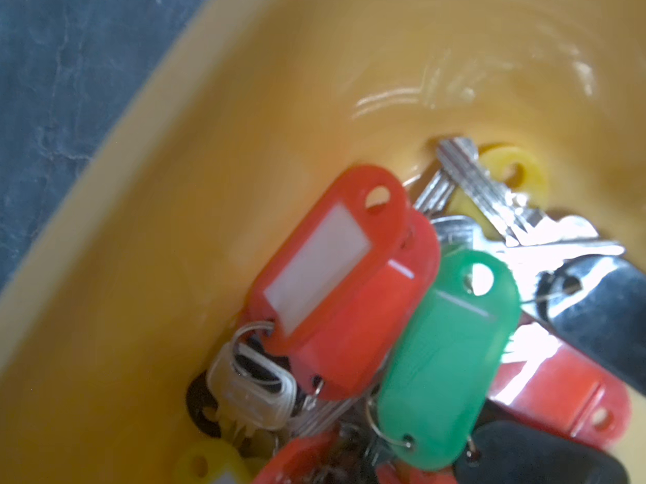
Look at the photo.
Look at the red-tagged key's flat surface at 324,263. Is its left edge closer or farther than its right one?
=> Farther
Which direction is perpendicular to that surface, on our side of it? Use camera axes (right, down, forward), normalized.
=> x=-0.48, y=-0.15, z=-0.86
